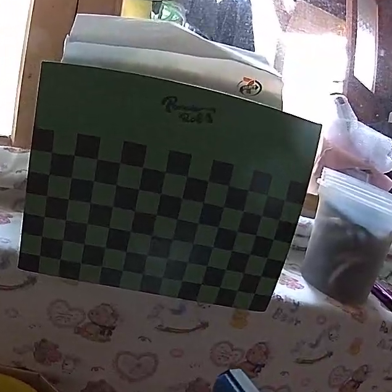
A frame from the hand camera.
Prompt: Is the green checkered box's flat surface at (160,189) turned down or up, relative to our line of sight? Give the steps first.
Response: Normal (right, down, forward): x=0.19, y=0.25, z=-0.95
Result: down

